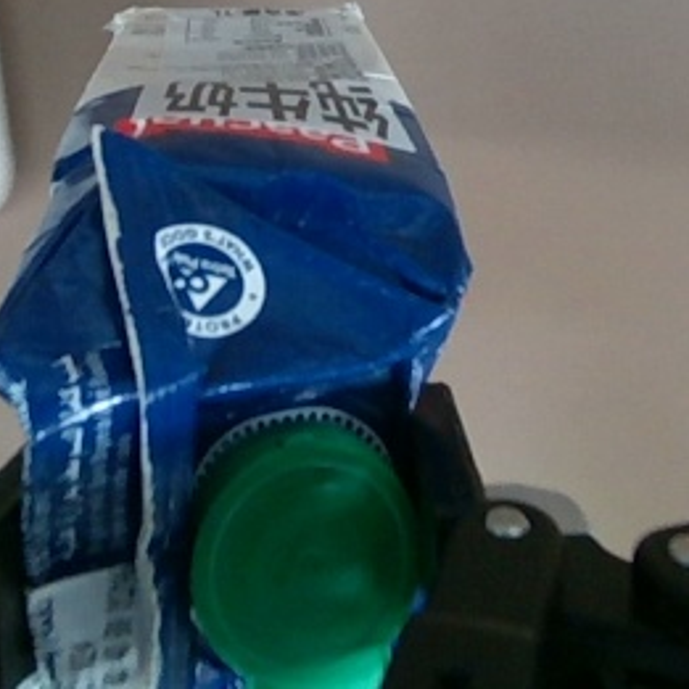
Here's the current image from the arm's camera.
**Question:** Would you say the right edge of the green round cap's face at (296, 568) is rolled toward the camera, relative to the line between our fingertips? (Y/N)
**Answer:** N

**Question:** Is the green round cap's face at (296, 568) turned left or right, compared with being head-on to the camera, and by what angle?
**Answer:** Right by 8 degrees.

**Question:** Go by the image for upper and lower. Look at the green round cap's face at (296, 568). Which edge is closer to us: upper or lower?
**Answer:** The upper edge.

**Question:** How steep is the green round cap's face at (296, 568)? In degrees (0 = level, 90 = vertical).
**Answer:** 20 degrees.

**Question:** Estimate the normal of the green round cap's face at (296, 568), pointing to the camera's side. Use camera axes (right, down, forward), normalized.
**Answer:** (0.17, 0.27, -0.95)

